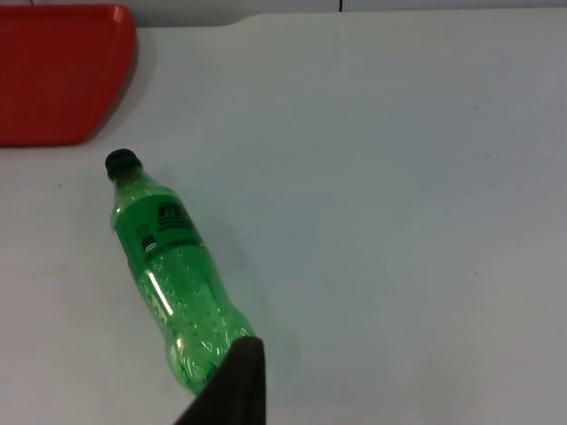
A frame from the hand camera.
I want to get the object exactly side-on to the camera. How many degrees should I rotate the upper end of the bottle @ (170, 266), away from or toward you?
Turn it 39 deg toward me
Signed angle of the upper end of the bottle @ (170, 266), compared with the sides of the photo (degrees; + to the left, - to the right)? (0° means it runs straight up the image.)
25
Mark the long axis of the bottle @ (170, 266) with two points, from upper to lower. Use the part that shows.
(117, 150) and (222, 381)
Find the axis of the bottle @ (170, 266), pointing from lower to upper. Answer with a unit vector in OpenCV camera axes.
x=-0.45, y=-0.67, z=0.59
